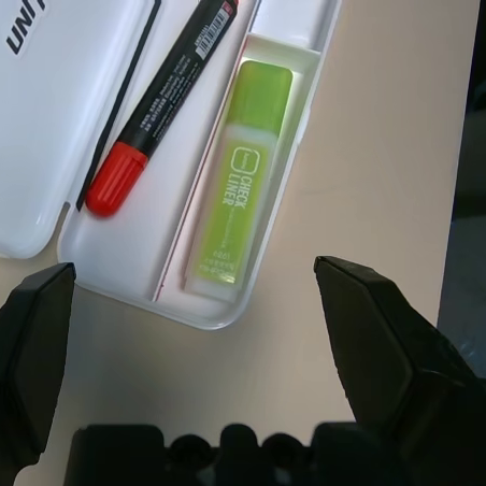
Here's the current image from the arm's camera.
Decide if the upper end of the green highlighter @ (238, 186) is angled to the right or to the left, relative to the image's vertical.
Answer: Right.
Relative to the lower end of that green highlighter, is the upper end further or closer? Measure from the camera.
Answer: Further.
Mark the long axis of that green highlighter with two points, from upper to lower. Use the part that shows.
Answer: (269, 64) and (210, 297)
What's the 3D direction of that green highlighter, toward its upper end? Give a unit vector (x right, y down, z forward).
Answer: [0.23, -0.94, 0.24]
